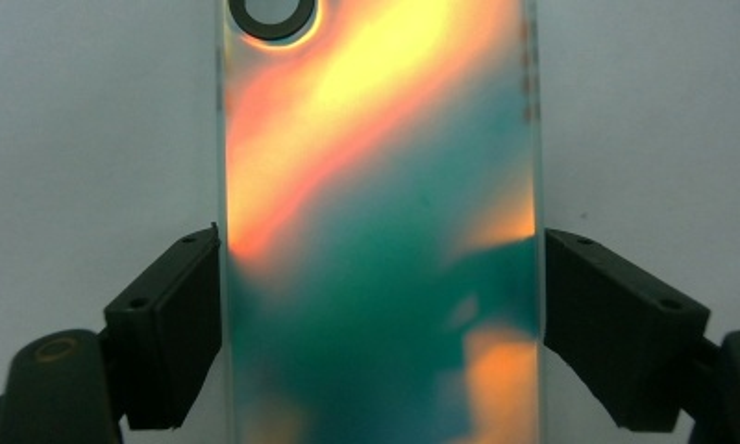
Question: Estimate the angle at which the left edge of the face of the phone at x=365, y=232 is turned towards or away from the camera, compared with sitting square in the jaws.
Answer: Towards by 1°

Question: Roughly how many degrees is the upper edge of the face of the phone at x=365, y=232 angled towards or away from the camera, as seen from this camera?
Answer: Towards by 2°

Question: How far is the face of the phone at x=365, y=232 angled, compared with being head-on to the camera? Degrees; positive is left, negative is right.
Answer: -3

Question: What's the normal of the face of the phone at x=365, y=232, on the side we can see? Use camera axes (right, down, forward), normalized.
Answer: x=0.07, y=0.01, z=-1.00

